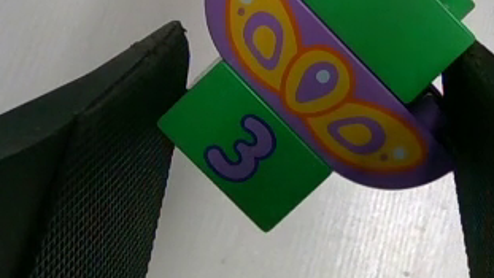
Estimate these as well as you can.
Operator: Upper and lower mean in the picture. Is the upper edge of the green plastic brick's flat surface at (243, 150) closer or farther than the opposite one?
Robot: closer
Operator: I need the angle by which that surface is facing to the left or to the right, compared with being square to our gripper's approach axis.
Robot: 5 deg left
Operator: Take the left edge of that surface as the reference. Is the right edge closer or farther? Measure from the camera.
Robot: closer
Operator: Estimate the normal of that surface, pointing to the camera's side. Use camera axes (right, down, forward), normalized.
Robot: [-0.20, 0.38, -0.90]
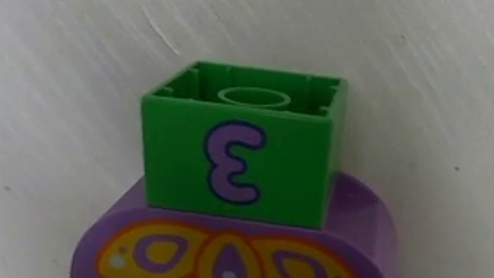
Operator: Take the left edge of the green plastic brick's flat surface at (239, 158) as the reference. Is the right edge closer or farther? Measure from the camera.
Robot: closer
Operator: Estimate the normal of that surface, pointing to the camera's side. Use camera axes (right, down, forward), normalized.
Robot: [-0.23, 0.27, -0.94]
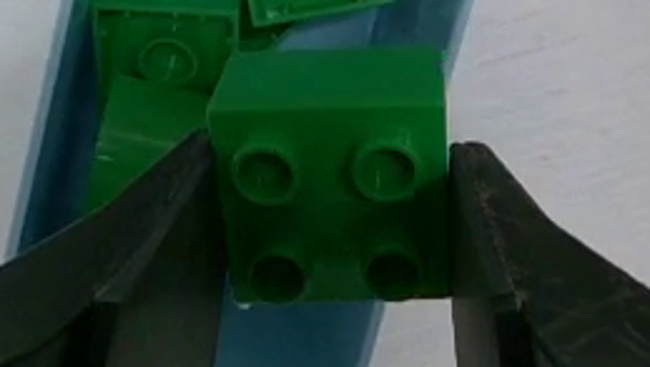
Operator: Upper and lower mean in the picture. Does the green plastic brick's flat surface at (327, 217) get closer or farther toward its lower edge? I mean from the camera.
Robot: farther
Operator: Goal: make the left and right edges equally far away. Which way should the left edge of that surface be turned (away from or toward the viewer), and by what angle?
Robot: turn it 6 deg toward the viewer
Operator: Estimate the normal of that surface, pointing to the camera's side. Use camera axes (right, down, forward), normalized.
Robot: [-0.09, 0.50, -0.86]
